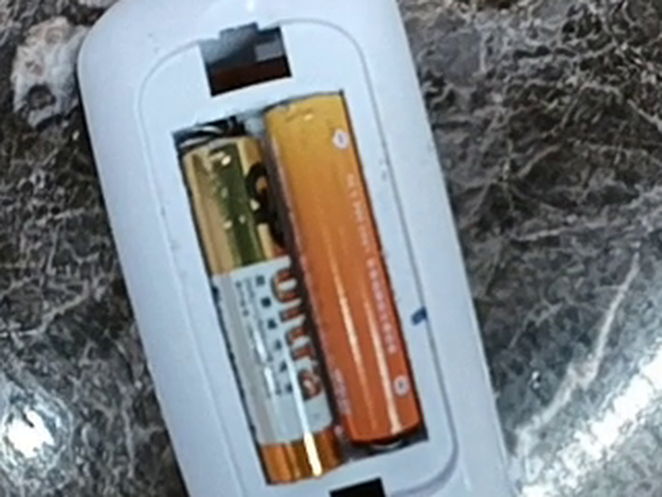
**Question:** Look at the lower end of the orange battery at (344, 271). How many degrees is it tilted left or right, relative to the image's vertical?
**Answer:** 15 deg right

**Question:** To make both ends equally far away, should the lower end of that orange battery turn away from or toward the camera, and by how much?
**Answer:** Turn it 3 deg toward the camera

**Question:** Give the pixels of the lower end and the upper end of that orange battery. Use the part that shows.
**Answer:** (390, 443) and (299, 99)

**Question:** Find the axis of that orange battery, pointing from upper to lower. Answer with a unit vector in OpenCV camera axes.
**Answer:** (0.26, 0.97, 0.02)

